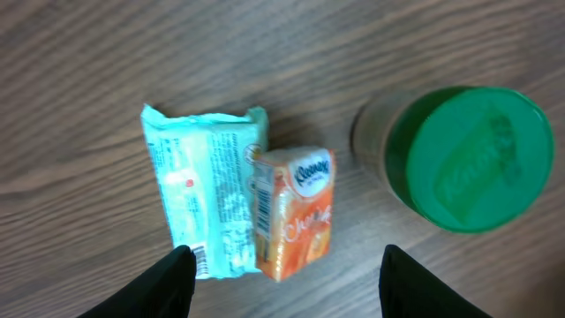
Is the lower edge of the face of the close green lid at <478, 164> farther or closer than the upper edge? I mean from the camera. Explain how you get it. Normal (right, down, forward): [0.04, 0.22, -0.98]
Result: Farther
